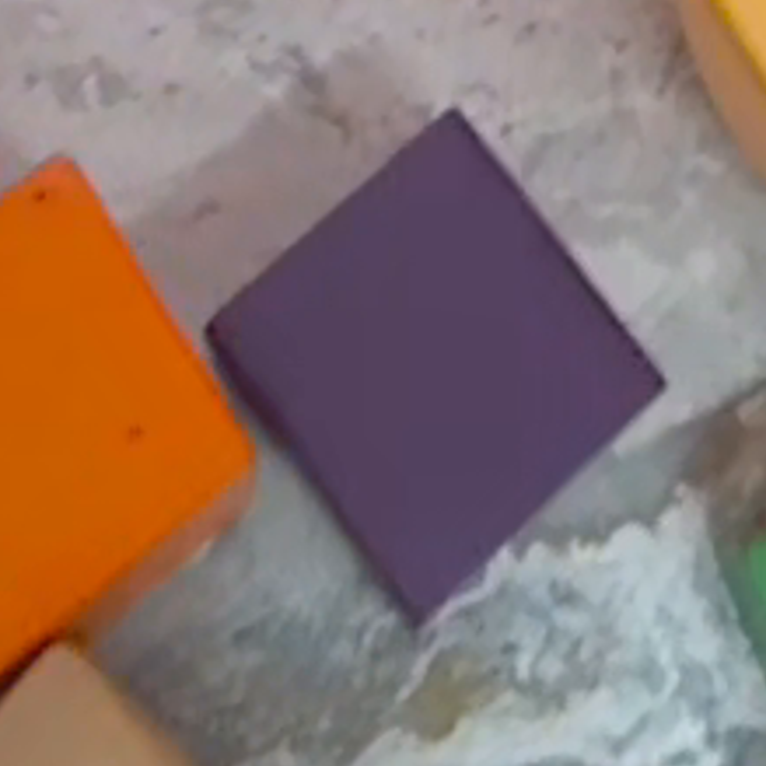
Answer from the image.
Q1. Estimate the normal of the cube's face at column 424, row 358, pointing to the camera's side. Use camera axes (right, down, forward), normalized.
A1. [0.04, -0.10, -0.99]

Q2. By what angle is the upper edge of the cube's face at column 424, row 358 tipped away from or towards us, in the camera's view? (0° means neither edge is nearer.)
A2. Away by 6 deg

